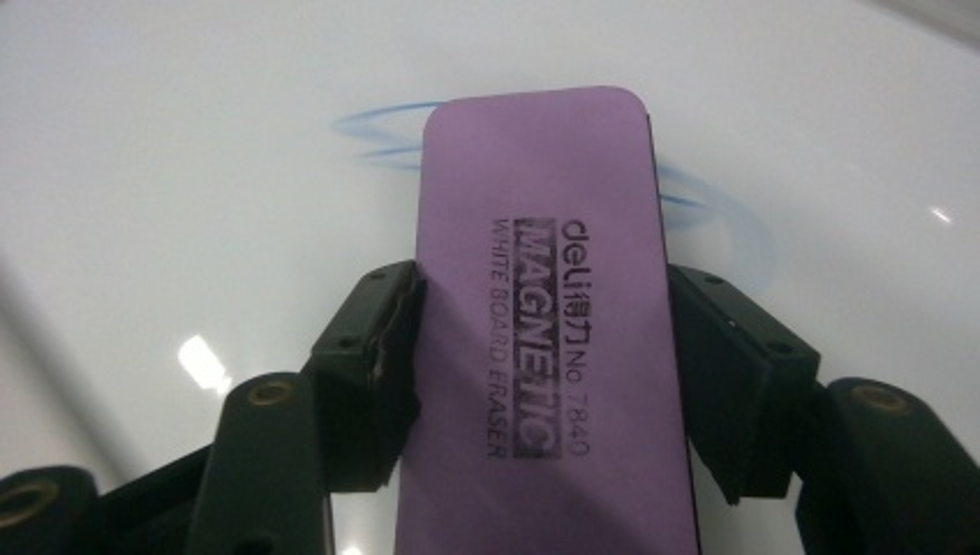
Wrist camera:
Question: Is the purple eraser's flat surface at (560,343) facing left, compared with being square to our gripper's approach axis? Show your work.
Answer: Normal (right, down, forward): x=-0.11, y=-0.31, z=-0.94
Fingers: x=-0.01, y=-0.31, z=0.95
Result: Yep

